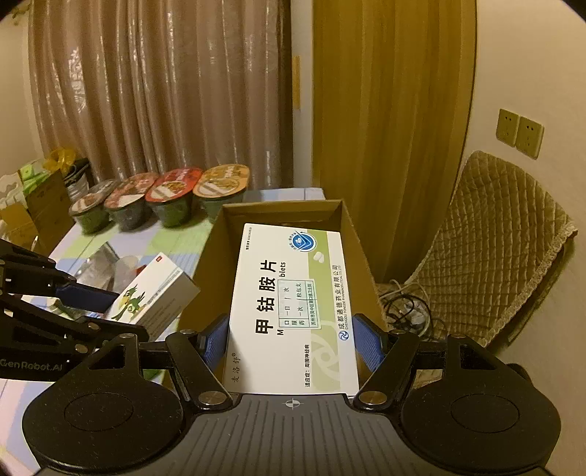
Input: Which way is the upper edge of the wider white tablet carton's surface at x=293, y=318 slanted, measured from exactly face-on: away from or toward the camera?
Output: away
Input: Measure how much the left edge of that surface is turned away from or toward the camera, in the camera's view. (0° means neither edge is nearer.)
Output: 6° toward
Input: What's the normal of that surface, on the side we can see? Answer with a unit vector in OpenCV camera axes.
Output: x=0.09, y=-0.68, z=-0.73
